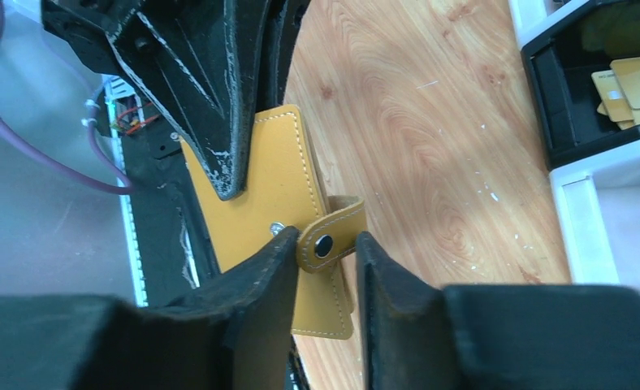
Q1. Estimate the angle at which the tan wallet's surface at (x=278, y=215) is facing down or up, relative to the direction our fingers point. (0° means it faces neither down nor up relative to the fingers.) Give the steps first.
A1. Normal (right, down, forward): (-0.50, 0.25, -0.83)
Fingers: (0.04, -0.77, 0.63)
Result: Up by 34 degrees.

